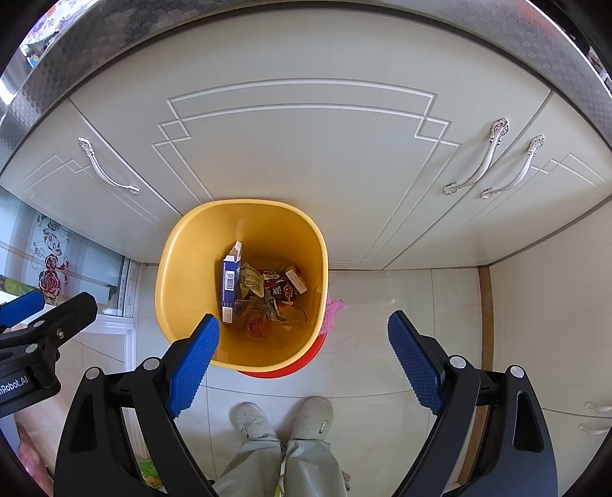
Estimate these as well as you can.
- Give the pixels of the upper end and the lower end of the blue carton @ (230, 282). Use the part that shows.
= (236, 240) and (225, 323)
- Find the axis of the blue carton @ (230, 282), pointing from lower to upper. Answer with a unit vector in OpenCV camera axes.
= x=0.24, y=-0.93, z=-0.27
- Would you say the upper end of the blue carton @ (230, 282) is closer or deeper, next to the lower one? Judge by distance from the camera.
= closer
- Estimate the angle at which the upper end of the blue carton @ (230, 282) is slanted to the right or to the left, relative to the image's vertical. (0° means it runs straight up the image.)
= 7 deg to the right
